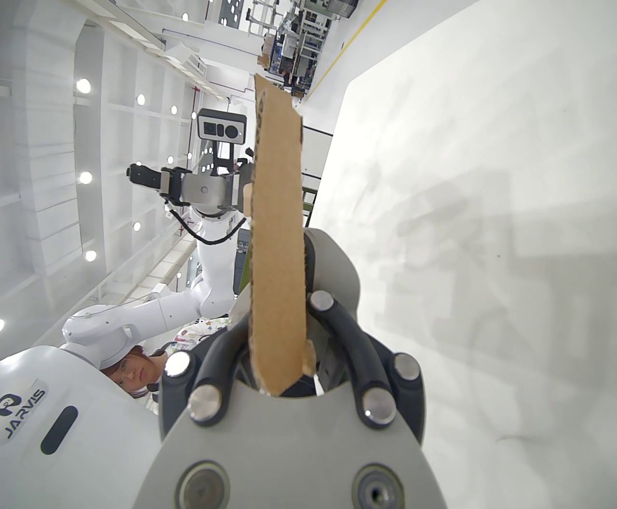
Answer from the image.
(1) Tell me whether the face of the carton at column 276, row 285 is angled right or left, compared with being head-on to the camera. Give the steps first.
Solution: Normal (right, down, forward): (0.51, -0.14, -0.85)
Result: Right.
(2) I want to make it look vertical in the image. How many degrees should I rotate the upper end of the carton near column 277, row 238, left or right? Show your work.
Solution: Ends: upper column 275, row 75; lower column 280, row 396
Result: Turn it right by 1°.
